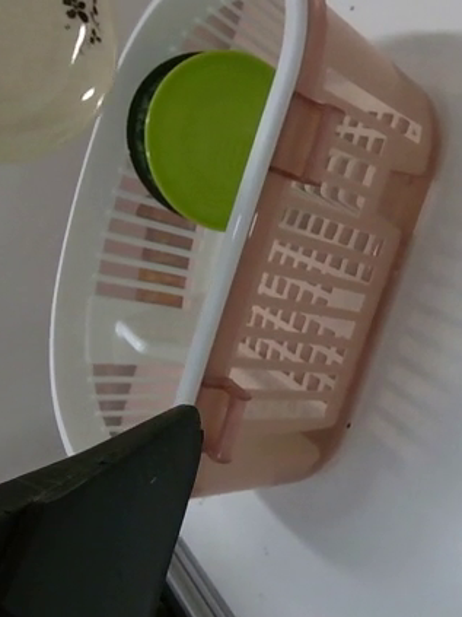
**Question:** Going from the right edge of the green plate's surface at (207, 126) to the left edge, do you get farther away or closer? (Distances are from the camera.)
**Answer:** closer

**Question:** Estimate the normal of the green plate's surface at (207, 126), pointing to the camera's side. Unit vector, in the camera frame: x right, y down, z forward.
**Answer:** (0.41, 0.30, -0.86)

